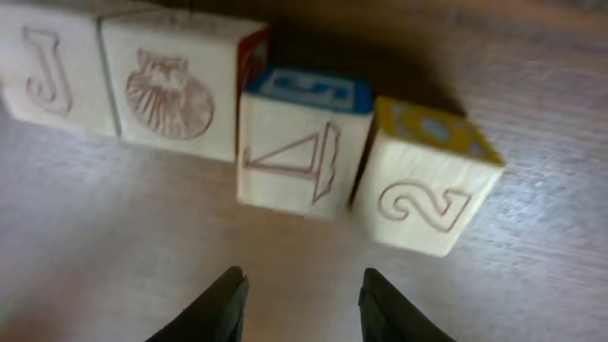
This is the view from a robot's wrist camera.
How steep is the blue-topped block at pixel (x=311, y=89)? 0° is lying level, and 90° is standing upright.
2°
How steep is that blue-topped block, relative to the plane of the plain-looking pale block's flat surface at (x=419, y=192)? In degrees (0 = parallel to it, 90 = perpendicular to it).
2°
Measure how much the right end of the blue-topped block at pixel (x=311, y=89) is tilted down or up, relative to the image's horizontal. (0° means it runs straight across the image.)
12° down
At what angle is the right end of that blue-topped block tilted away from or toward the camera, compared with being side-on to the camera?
6° toward
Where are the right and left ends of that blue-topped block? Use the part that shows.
(x=374, y=102) and (x=248, y=75)
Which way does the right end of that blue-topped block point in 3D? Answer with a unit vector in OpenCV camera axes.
x=0.97, y=0.23, z=-0.07
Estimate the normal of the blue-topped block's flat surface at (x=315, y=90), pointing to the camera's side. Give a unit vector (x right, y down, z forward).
x=0.16, y=-0.83, z=-0.54
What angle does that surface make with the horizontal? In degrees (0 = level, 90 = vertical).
89°
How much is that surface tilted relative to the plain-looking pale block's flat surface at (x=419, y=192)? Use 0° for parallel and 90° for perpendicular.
89°
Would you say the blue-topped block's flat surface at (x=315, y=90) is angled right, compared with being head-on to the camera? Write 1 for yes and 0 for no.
1
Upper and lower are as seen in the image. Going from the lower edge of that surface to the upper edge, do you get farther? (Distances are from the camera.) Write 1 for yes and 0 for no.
1
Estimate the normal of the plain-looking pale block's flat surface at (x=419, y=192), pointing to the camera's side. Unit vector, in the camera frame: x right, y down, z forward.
x=-0.13, y=0.50, z=-0.85
